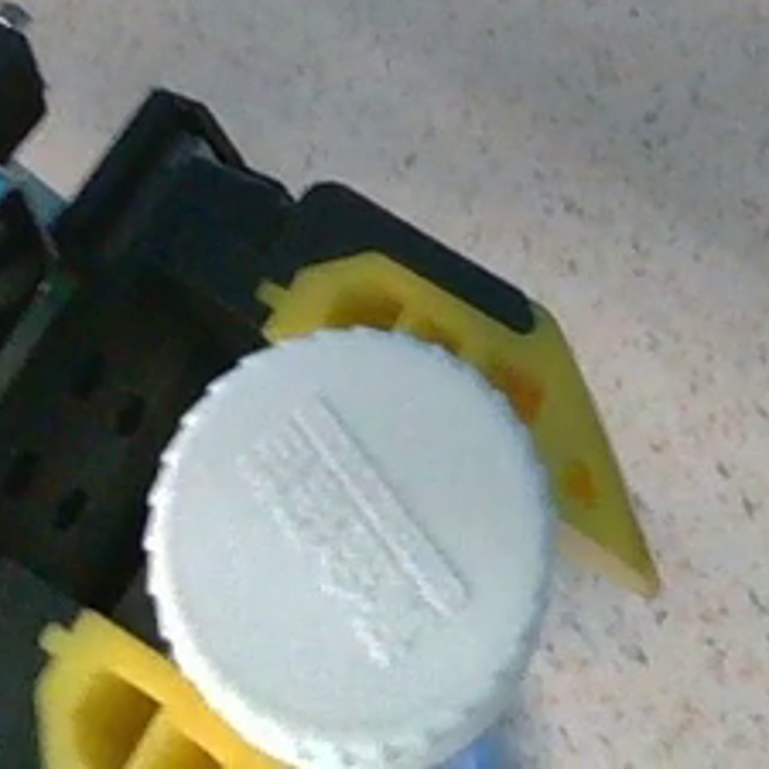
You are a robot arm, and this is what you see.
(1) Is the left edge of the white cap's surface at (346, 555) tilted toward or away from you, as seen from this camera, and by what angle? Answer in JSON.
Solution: {"direction": "away", "degrees": 7}
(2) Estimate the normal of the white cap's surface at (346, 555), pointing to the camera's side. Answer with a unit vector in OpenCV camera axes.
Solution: (-0.10, -0.24, -0.97)
